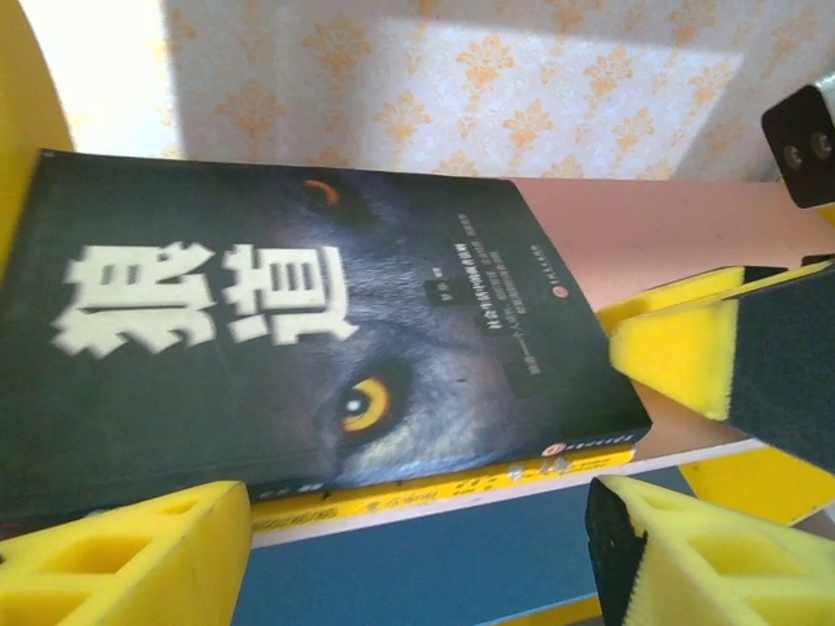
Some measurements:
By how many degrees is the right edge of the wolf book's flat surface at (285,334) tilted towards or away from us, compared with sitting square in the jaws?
16° away from us

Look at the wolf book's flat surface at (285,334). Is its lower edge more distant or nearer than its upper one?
Nearer

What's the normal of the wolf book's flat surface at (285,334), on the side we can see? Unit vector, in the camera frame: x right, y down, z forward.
[0.25, -0.63, -0.73]

